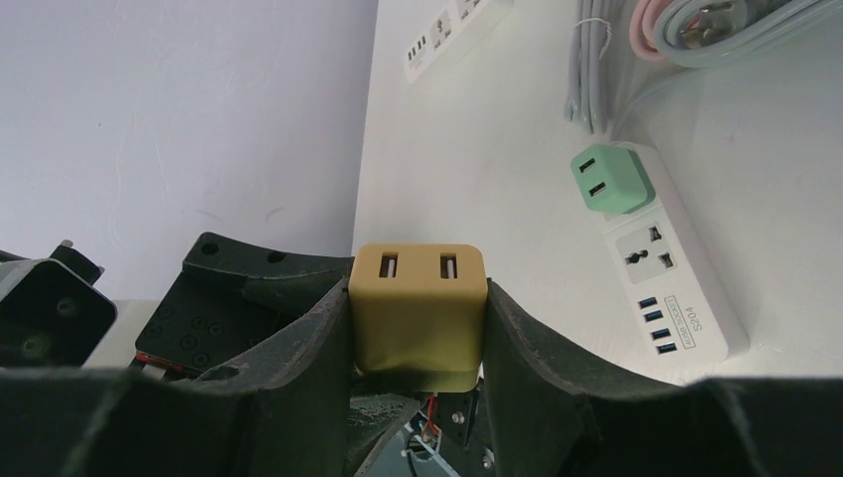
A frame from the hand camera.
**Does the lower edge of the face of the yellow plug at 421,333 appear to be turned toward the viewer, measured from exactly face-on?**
no

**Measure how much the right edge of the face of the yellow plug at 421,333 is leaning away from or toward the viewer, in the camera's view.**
toward by 2°

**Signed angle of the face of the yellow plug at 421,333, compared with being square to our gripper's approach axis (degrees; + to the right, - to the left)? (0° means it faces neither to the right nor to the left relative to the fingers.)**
-2

